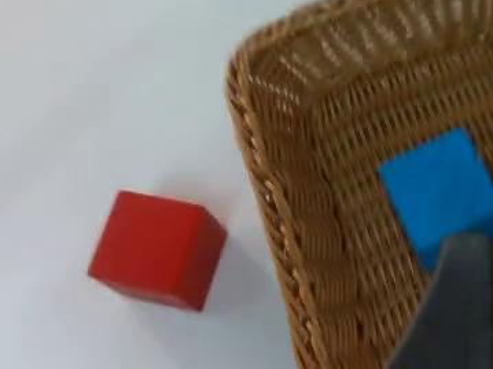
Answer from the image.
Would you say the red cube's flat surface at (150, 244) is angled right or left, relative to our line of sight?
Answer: Left.
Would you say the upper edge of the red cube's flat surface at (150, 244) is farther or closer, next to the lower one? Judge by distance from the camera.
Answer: Farther.
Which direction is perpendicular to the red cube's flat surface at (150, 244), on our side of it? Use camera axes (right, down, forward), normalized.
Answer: [-0.26, -0.32, -0.91]
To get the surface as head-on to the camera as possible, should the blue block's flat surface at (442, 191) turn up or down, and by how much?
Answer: Turn it down by 17°.
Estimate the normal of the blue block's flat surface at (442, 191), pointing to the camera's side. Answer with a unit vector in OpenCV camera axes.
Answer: [-0.26, -0.30, -0.92]
